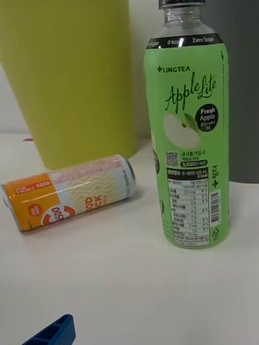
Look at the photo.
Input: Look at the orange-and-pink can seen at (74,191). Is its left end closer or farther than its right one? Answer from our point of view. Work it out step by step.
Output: Ends: left (9,214); right (133,170)
Axis, right to left (right, down, forward): x=-0.88, y=0.32, z=-0.34
Result: Closer
